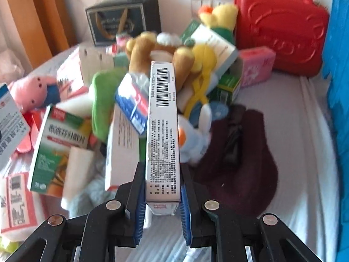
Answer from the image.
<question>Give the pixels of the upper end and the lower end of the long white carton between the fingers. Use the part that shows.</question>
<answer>(163, 61) and (162, 214)</answer>
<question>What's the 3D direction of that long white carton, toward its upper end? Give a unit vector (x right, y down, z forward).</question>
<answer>(-0.03, -0.83, 0.56)</answer>
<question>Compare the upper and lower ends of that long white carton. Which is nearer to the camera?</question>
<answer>the lower end</answer>
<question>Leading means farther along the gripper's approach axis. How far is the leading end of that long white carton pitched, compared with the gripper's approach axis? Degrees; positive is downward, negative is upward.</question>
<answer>-37</answer>
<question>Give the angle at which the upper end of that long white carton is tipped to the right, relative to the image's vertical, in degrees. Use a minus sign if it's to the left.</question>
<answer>0</answer>
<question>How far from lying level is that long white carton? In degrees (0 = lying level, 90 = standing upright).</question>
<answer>8°</answer>
